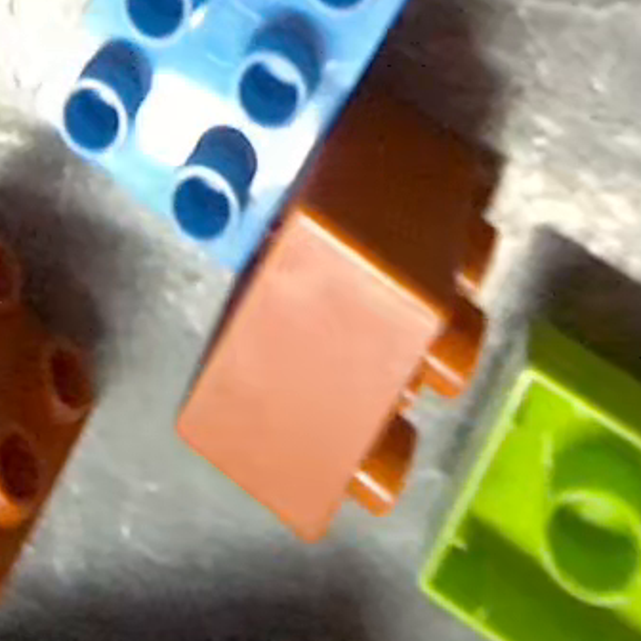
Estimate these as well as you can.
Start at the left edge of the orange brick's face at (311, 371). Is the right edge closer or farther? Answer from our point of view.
closer
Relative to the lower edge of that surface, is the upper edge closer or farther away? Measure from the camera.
closer
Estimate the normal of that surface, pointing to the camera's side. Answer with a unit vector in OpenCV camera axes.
x=-0.23, y=0.53, z=-0.82
